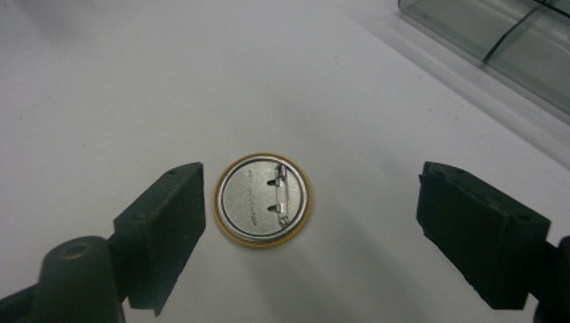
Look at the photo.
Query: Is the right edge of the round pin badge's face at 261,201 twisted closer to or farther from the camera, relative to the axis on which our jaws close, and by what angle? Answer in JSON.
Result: {"direction": "closer", "degrees": 1}
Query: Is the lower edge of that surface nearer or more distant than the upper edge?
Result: Nearer
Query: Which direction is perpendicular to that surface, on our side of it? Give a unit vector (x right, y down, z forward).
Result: (-0.02, -0.44, -0.90)
